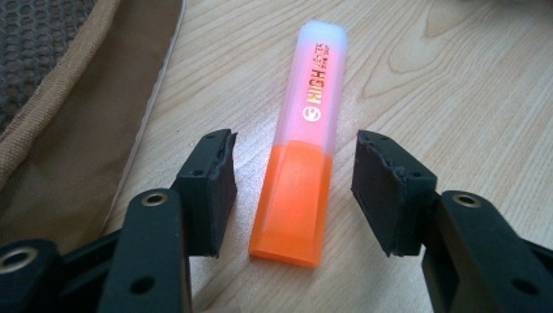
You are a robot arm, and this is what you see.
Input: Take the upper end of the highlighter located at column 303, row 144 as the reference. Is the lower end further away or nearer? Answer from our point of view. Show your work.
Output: Ends: lower column 280, row 261; upper column 327, row 22
Axis, upper to lower (right, down, forward): [-0.21, 0.84, -0.50]
Result: Nearer.
